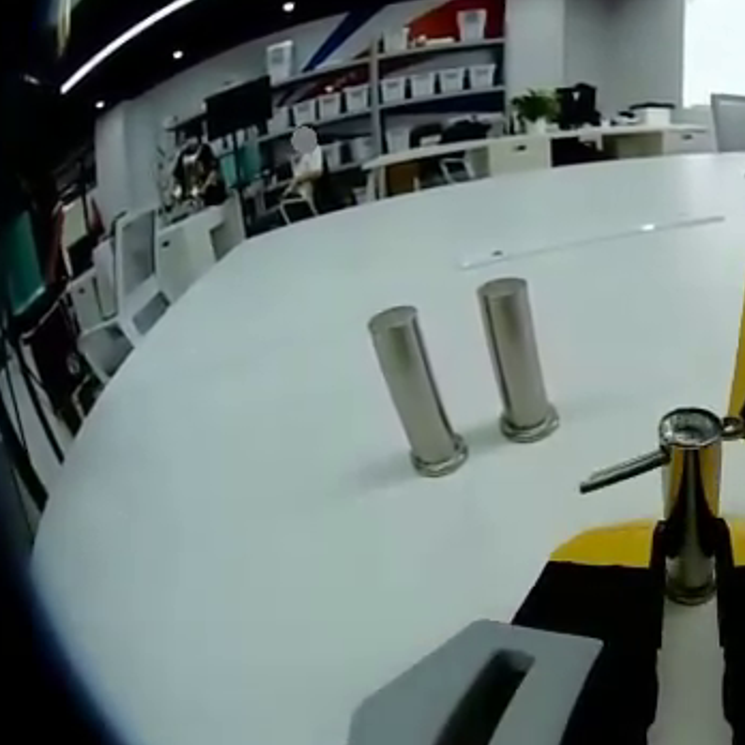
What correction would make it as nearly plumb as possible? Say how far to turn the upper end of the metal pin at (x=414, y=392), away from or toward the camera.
turn it toward the camera by 1 degree
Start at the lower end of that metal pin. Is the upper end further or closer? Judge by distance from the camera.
closer
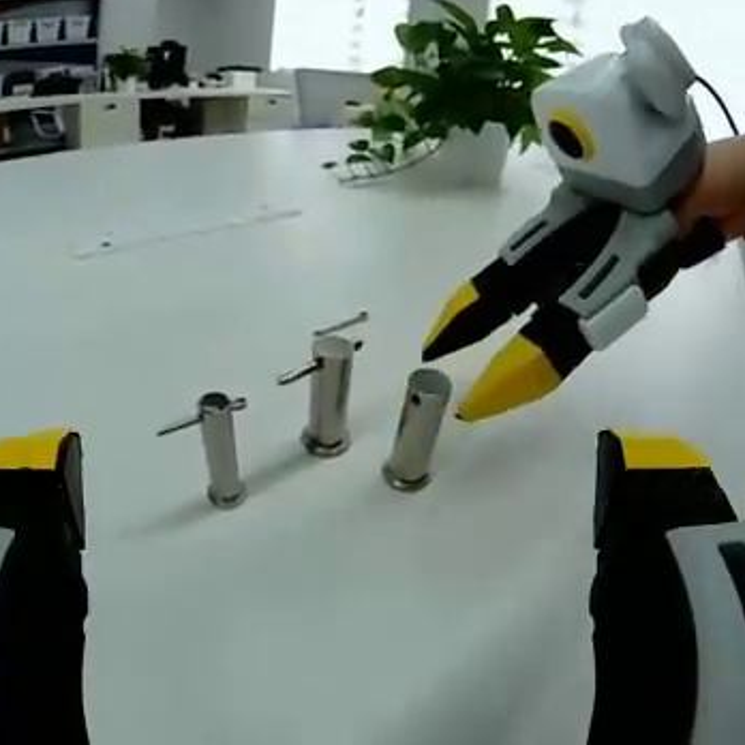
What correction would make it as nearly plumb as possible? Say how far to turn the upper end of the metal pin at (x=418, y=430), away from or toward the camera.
0 degrees
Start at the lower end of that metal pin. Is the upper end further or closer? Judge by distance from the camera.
closer
